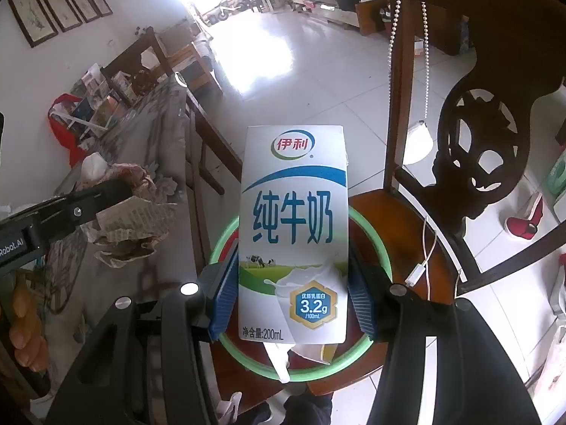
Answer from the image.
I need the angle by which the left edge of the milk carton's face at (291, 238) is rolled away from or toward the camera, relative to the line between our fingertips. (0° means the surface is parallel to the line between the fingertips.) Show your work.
Normal (right, down, forward): x=-0.10, y=-0.12, z=-0.99
Line between the fingertips: x=1.00, y=0.00, z=-0.04
Result: away by 3 degrees
